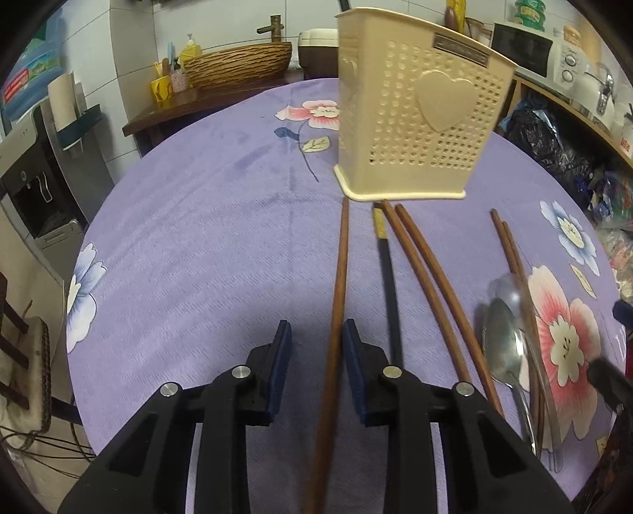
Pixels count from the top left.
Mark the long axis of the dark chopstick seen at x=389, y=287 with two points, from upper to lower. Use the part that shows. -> x=376, y=206 and x=397, y=369
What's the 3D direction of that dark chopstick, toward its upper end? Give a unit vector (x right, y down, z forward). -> x=0.04, y=-0.80, z=0.60
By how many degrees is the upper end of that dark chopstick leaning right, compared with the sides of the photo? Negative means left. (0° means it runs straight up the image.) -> -7
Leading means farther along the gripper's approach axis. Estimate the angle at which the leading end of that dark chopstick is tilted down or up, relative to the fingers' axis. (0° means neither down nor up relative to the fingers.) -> 40 deg up
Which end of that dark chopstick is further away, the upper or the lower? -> the upper end
